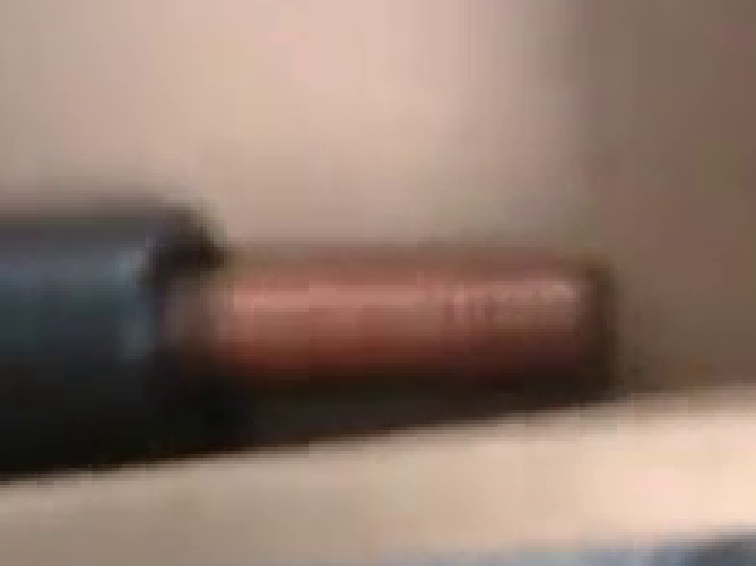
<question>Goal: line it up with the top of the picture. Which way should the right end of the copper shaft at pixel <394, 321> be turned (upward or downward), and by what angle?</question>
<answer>turn it 2 deg downward</answer>
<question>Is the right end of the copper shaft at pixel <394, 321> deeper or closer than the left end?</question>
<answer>closer</answer>
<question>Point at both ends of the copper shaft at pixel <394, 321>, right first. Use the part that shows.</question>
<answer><609, 313> and <169, 329></answer>
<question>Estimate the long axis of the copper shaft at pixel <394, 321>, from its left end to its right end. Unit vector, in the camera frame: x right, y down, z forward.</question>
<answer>x=0.97, y=-0.06, z=-0.23</answer>
